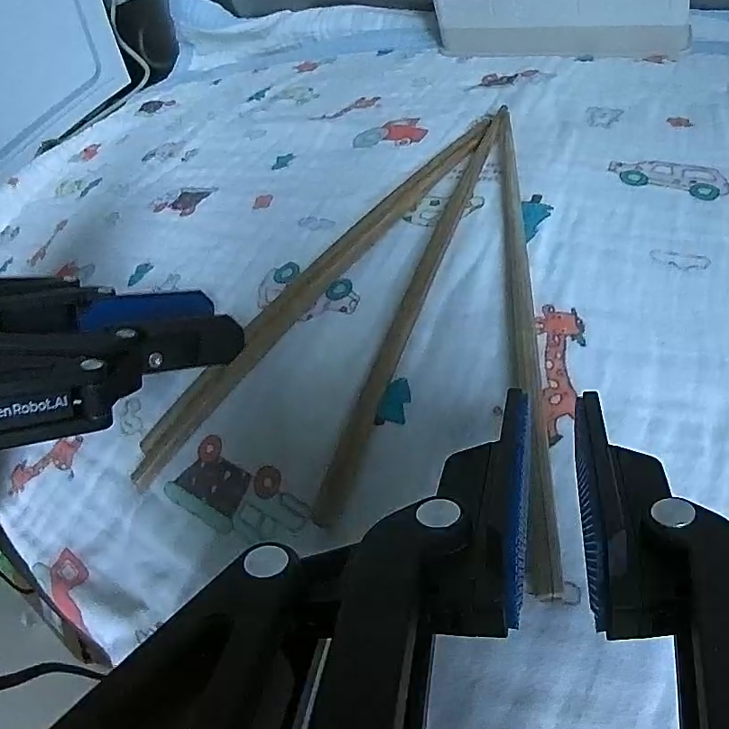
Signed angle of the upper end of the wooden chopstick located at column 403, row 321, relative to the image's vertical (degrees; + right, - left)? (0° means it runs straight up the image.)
24
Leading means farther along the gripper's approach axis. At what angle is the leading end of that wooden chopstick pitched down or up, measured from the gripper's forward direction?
29 deg up
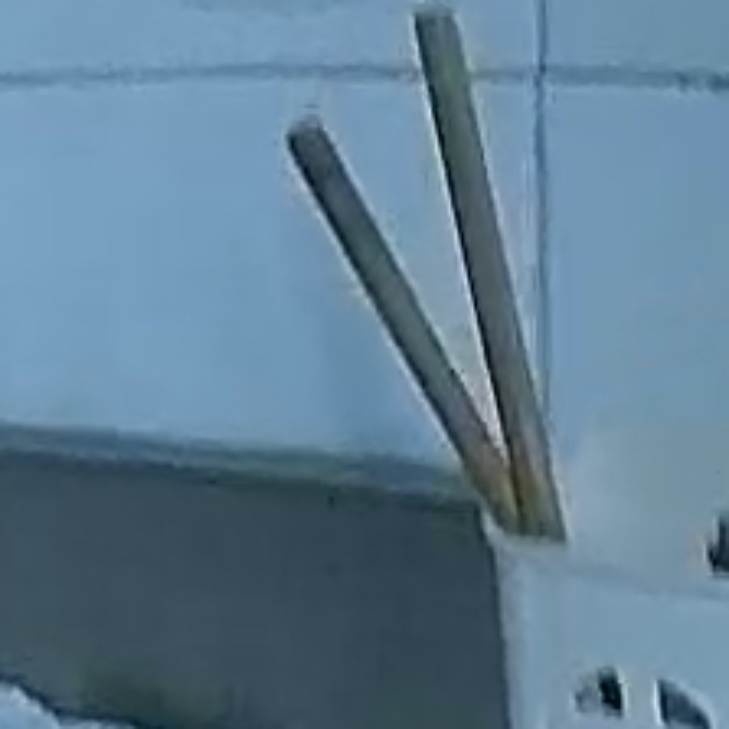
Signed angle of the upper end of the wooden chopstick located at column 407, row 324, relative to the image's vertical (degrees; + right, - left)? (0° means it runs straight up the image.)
-29
